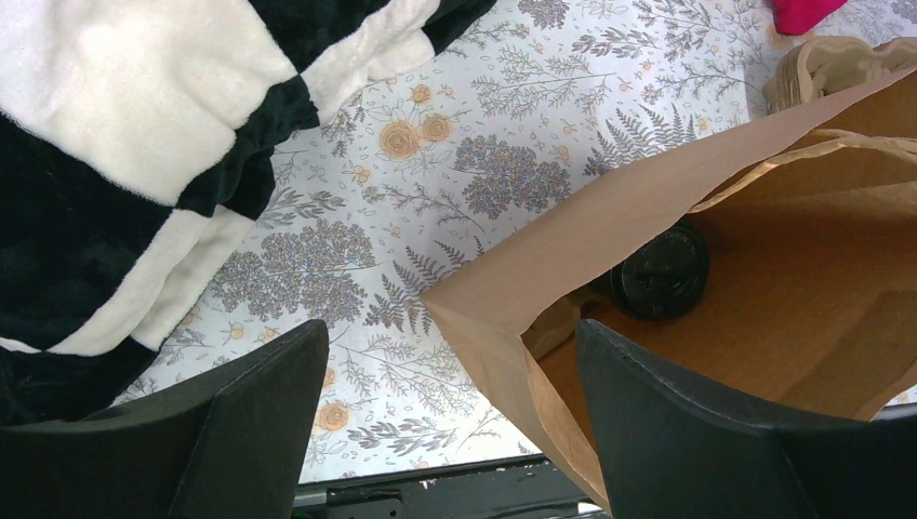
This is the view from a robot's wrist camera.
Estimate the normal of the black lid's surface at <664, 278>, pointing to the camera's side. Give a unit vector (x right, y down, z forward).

[0.02, -0.03, -1.00]

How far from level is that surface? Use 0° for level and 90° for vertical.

10°.

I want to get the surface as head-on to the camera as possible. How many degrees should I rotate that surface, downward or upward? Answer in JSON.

{"turn": "none", "degrees": 0}

